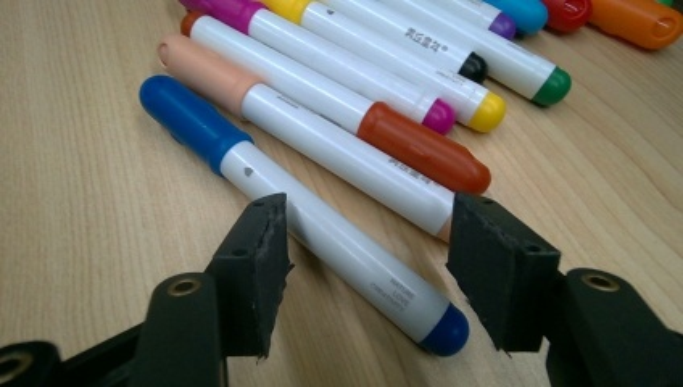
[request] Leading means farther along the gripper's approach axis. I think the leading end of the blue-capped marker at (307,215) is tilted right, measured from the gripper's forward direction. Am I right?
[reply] No
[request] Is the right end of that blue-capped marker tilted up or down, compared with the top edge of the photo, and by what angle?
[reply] 40 degrees down
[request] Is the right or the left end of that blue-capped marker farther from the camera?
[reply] The left end
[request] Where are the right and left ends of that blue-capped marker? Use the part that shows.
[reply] (463,345) and (146,80)
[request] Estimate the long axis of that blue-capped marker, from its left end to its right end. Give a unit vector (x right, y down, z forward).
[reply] [0.76, 0.61, -0.22]
